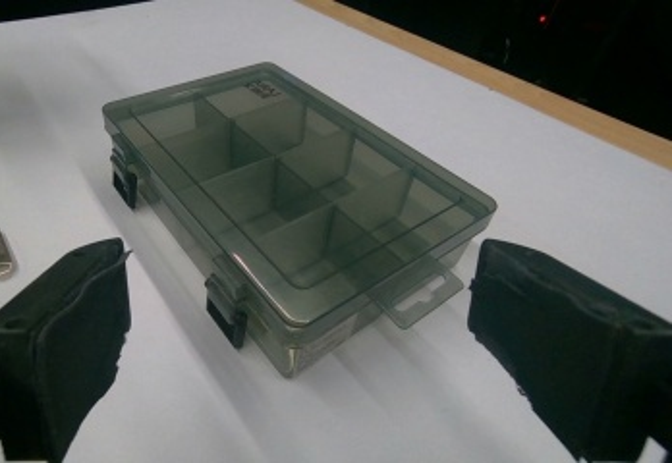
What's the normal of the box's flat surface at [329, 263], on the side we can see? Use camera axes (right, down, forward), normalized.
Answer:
[0.20, -0.74, -0.64]
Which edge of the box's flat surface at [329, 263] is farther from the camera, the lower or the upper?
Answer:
upper
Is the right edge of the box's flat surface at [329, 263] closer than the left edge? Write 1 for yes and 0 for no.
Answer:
0
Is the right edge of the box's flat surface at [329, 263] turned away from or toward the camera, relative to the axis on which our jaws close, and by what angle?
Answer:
away by 4 deg
